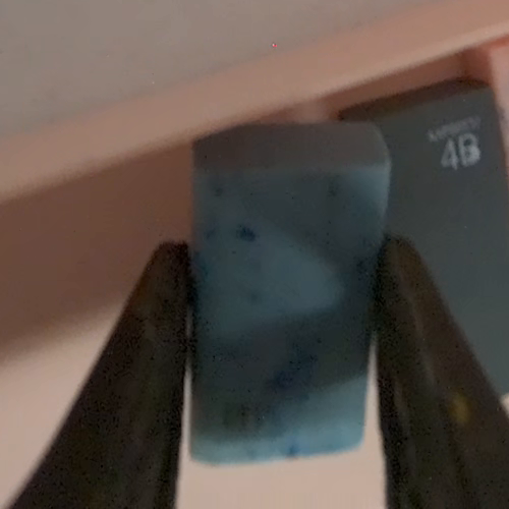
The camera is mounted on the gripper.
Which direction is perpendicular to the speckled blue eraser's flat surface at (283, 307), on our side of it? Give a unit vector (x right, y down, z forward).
x=0.05, y=0.58, z=-0.81
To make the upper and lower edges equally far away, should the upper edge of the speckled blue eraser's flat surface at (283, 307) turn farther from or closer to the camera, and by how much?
turn it farther from the camera by 39°
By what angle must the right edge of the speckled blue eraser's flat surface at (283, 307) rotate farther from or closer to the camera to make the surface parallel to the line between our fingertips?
turn it closer to the camera by 5°
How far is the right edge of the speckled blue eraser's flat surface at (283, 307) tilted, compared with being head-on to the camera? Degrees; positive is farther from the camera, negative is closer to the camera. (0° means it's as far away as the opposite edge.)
6
